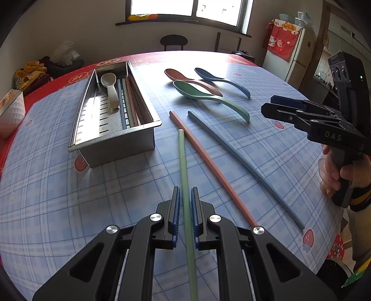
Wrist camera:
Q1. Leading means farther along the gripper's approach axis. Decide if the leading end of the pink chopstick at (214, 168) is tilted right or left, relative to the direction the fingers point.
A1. Left.

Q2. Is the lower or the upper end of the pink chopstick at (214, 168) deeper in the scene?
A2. The upper end.

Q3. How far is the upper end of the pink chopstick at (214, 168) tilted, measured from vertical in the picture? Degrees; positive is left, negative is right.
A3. 36

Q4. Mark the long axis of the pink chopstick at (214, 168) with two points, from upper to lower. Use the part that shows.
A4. (169, 111) and (255, 227)

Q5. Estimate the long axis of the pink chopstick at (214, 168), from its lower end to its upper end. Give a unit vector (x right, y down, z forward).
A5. [-0.48, -0.70, 0.52]

